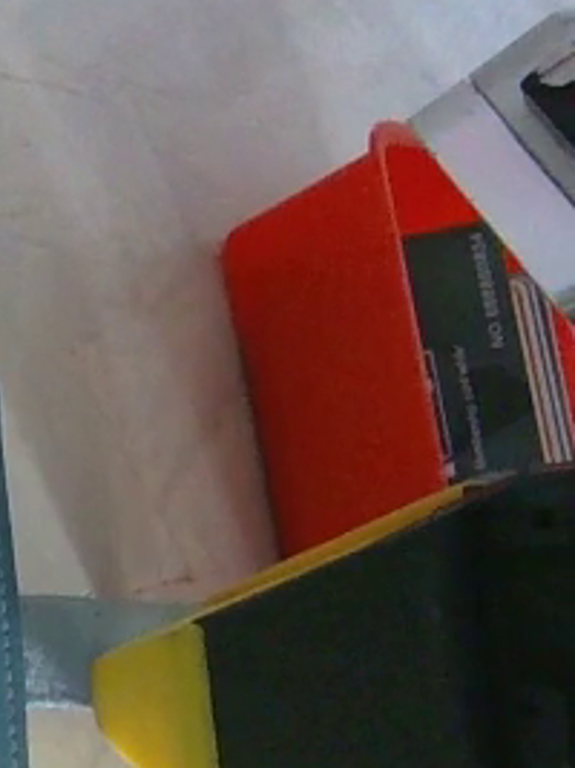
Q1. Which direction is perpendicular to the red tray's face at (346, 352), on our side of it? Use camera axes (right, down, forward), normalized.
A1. (-0.60, 0.05, -0.80)

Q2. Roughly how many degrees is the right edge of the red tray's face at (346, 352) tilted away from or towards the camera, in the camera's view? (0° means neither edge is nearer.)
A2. 35° towards

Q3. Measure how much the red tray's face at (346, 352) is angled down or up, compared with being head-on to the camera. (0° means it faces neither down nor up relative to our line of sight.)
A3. 2° down

